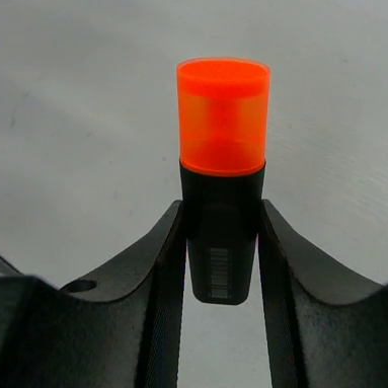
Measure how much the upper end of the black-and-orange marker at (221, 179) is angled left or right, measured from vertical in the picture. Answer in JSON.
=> {"direction": "none", "degrees": 0}
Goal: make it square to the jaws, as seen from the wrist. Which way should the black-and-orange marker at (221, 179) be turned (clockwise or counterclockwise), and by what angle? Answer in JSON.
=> {"turn": "none", "degrees": 0}
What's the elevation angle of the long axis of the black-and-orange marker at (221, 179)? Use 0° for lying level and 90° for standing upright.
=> 38 deg
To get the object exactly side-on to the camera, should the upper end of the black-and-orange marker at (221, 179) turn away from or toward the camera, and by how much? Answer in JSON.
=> {"turn": "away", "degrees": 36}
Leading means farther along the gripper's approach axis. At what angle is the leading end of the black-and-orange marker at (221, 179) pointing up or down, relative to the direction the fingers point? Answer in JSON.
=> {"direction": "up", "degrees": 69}
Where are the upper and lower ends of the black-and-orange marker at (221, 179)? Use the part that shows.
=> (221, 58) and (222, 304)
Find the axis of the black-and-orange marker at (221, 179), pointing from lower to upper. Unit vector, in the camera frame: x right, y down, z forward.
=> x=-0.04, y=-0.82, z=-0.57
